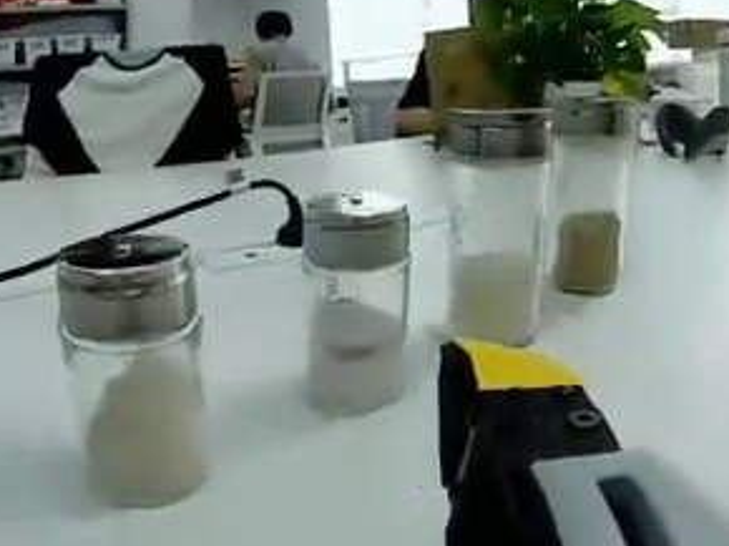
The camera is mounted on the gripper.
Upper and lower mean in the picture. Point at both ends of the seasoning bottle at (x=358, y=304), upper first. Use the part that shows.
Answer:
(x=360, y=192) and (x=351, y=414)
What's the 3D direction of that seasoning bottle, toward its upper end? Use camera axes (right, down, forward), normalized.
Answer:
[0.01, -0.96, -0.27]
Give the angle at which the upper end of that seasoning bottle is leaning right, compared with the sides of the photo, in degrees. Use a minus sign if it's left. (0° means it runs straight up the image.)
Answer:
2
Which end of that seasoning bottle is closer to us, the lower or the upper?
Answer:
Upper.
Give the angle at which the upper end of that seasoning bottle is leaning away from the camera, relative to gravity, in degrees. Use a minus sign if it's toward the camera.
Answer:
4
